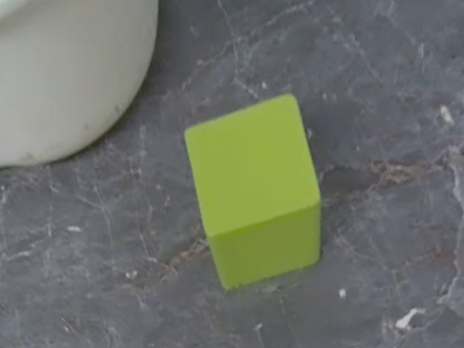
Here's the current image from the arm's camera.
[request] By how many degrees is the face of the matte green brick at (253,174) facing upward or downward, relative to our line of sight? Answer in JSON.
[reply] {"direction": "up", "degrees": 33}
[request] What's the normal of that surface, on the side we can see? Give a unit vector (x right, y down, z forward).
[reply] x=-0.15, y=-0.54, z=-0.83
